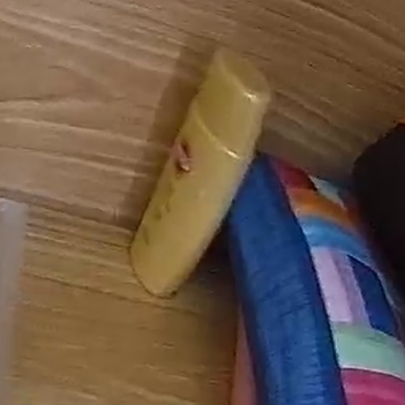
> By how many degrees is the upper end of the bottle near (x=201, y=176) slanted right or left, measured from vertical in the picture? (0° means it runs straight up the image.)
23 degrees right
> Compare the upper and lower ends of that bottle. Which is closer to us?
upper
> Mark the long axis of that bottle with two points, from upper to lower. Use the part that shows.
(x=246, y=58) and (x=147, y=290)
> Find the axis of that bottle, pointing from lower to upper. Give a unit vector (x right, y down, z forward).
x=0.40, y=-0.79, z=-0.47
